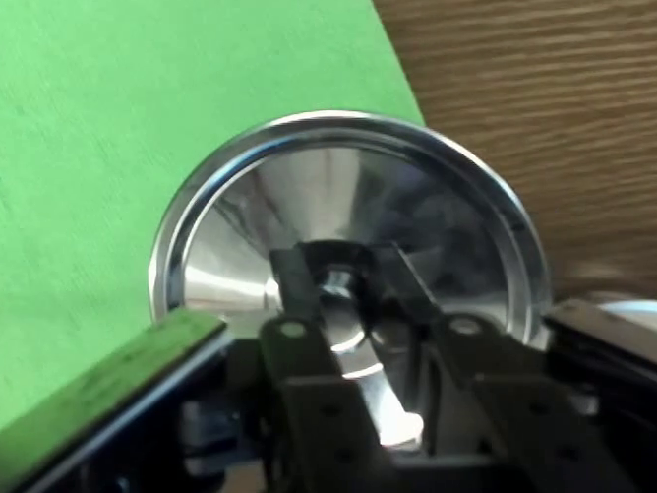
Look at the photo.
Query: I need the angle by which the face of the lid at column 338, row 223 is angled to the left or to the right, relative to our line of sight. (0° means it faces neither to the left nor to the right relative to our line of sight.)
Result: 1° to the left
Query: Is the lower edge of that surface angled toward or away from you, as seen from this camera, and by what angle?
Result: 12° away from me
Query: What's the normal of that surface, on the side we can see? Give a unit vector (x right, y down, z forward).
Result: [-0.03, 0.23, -0.97]
